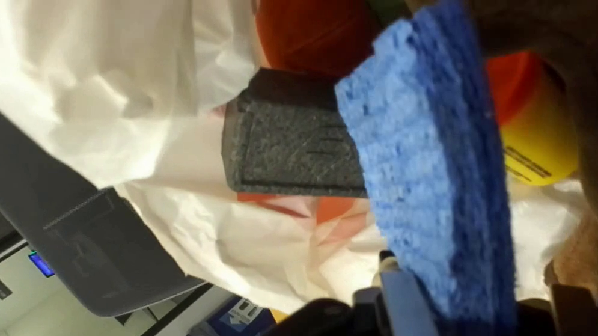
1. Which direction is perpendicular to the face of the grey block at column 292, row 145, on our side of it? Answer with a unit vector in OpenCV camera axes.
(0.17, 0.49, -0.86)
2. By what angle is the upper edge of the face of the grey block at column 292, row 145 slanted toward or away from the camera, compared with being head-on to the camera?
27° toward
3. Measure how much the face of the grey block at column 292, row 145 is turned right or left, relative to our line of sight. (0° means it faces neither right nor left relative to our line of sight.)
10° right
